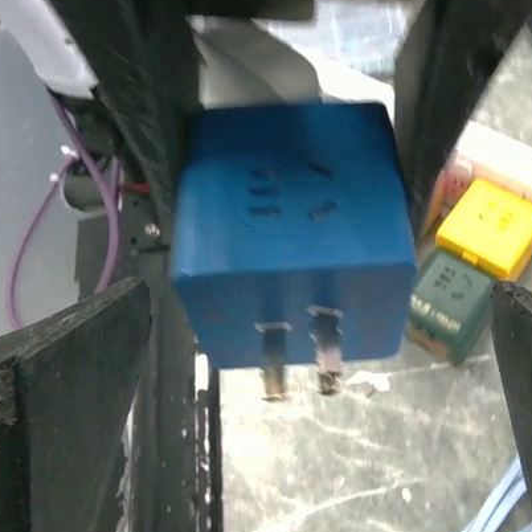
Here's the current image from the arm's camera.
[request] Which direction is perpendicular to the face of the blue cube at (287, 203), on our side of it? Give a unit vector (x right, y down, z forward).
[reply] x=-0.10, y=-0.53, z=-0.84
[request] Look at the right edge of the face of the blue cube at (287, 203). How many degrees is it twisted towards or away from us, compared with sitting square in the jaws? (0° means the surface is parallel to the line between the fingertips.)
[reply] Away by 1°
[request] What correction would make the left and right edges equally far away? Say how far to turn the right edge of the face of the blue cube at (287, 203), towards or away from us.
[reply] Turn it away from us by 5°
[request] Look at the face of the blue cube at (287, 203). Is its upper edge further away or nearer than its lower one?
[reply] Further away
